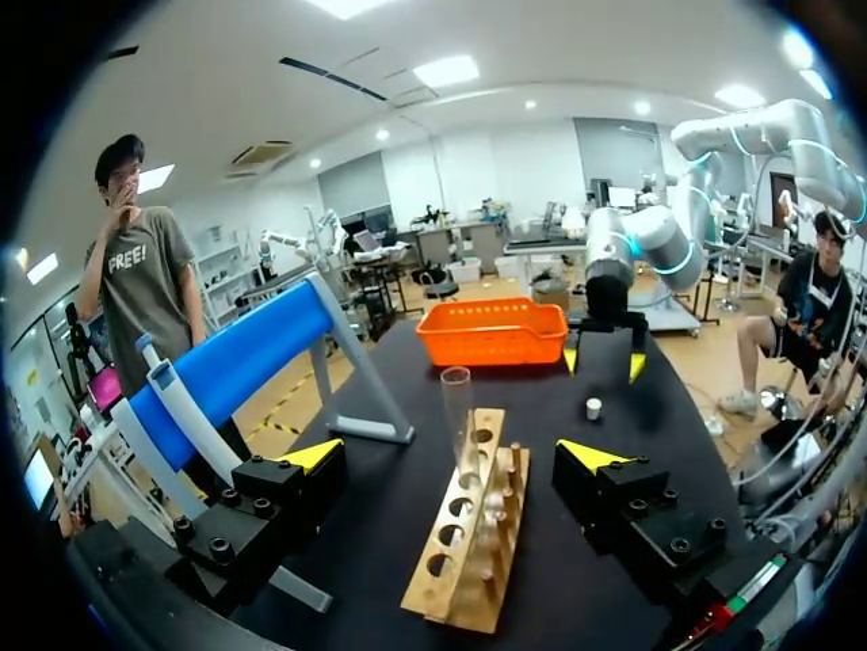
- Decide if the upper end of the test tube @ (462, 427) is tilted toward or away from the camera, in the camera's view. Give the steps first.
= Ends: upper (452, 366); lower (473, 488)
Axis, lower to upper (right, down, forward): (-0.17, -0.90, -0.39)
Result: Toward.
